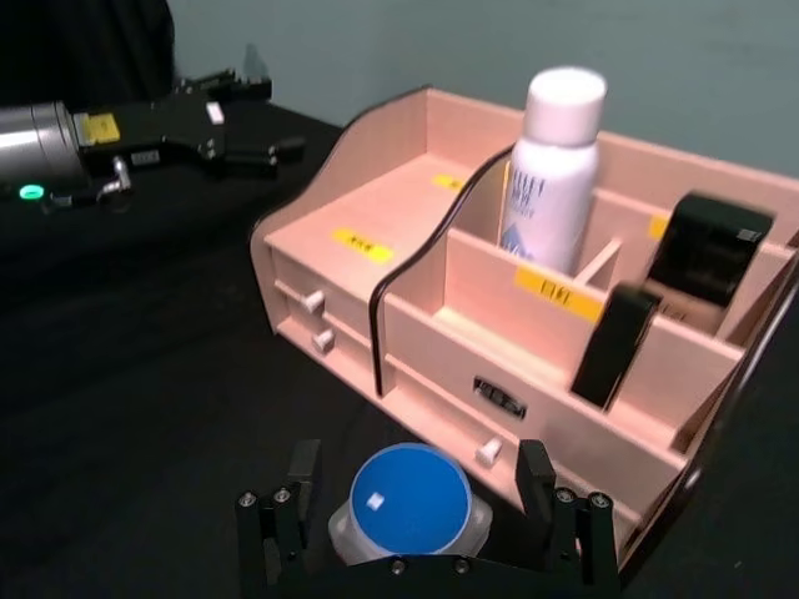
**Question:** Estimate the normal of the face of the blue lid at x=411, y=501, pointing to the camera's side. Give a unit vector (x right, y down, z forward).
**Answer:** [-0.04, -0.77, -0.64]

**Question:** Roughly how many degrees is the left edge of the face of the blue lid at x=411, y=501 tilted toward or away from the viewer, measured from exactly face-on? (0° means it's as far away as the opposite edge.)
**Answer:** 1 deg away

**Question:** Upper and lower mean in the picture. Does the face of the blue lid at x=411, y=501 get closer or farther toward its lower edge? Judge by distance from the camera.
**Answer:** Closer

